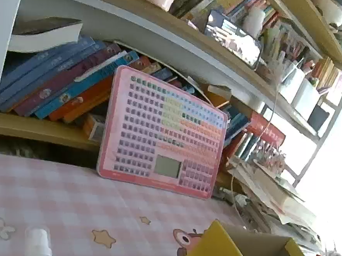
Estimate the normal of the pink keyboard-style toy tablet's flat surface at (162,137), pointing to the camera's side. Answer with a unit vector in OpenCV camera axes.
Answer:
x=0.64, y=0.04, z=-0.76
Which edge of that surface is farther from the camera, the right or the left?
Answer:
the right edge
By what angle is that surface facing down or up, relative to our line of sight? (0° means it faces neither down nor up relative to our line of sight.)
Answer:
down by 5 degrees
